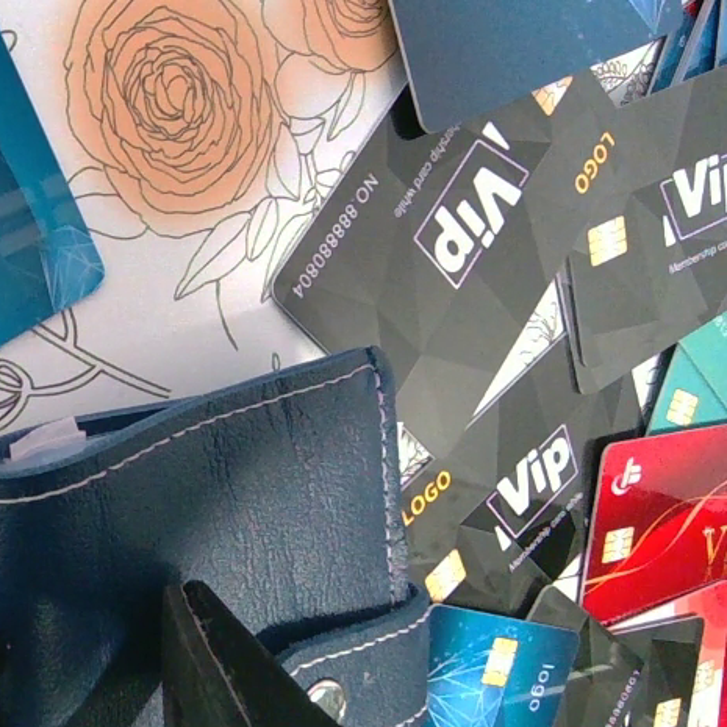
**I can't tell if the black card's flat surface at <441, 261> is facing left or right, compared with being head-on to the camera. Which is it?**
Right

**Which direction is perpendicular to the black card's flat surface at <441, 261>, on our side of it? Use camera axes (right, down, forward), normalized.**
[0.71, 0.07, -0.70]

